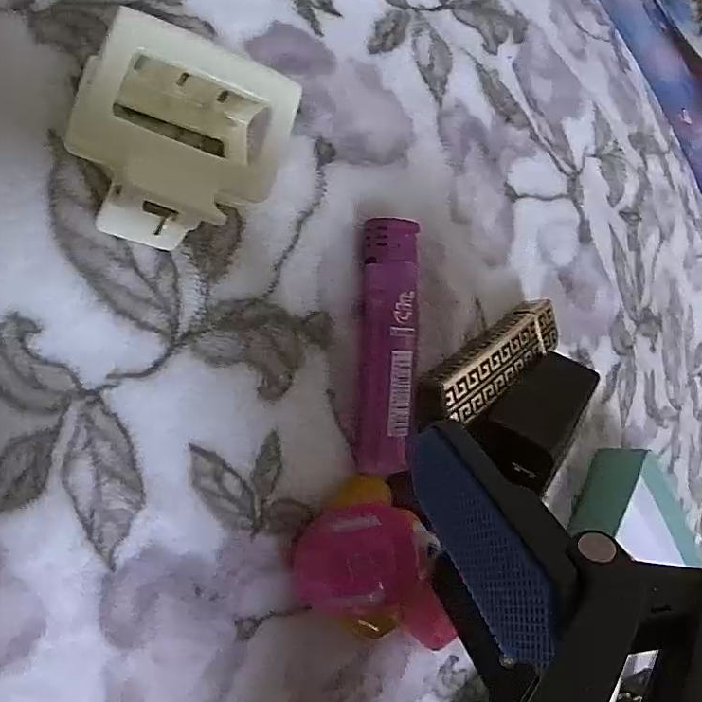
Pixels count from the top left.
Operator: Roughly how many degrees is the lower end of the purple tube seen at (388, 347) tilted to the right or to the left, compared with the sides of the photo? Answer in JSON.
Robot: {"direction": "left", "degrees": 2}
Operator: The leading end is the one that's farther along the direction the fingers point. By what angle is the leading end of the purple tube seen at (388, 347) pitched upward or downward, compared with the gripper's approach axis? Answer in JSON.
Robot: {"direction": "up", "degrees": 64}
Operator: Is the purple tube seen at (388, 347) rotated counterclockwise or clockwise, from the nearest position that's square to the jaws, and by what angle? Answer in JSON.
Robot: {"direction": "CW", "degrees": 4}
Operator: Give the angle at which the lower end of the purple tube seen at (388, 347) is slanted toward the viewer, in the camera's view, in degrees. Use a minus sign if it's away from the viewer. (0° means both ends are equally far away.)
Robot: 2
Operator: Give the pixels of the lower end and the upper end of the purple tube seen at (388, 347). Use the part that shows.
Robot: (380, 476) and (388, 218)
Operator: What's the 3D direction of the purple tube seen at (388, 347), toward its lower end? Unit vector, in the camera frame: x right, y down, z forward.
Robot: (-0.03, 1.00, -0.02)
